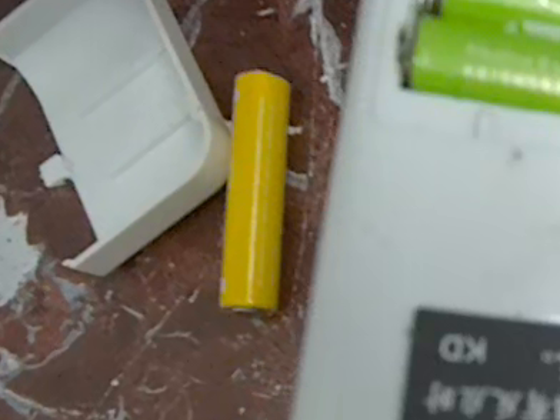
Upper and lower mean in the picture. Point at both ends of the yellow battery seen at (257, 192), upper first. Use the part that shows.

(264, 72) and (250, 310)

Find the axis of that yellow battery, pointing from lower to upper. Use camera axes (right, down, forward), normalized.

(0.07, -0.97, 0.24)

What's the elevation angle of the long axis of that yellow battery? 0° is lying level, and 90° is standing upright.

2°

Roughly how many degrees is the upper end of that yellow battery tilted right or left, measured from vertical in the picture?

3° right

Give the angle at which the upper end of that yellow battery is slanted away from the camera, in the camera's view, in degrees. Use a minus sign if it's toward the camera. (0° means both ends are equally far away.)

15

